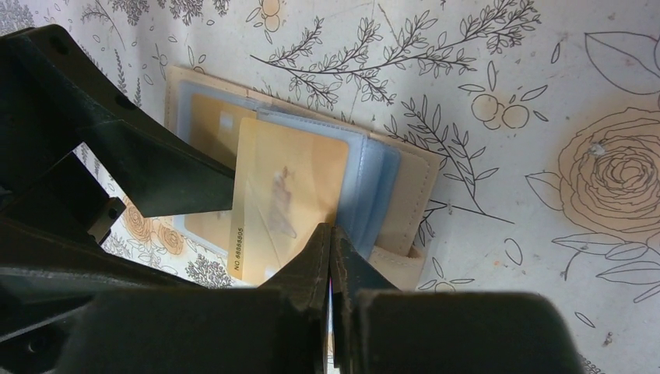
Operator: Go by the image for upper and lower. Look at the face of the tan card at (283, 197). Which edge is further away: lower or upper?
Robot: lower
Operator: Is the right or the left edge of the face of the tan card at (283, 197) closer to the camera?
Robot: right
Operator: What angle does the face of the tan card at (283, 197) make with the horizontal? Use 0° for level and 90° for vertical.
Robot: 7°
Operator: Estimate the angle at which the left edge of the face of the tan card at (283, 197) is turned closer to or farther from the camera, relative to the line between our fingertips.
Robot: 23° farther
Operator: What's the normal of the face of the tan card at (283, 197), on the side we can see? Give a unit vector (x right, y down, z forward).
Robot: [-0.40, 0.20, -0.90]
